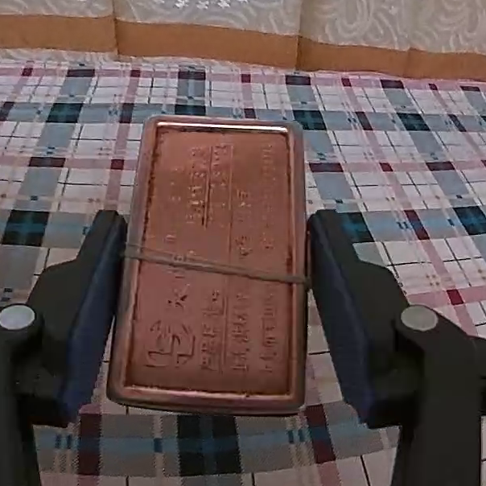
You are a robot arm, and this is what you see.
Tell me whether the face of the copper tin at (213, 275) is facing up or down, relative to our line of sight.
up
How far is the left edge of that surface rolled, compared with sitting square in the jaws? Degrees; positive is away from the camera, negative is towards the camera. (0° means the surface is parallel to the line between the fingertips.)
-2
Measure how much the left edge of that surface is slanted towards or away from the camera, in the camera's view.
3 degrees towards
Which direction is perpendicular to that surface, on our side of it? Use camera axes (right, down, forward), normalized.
(0.10, -0.39, -0.92)
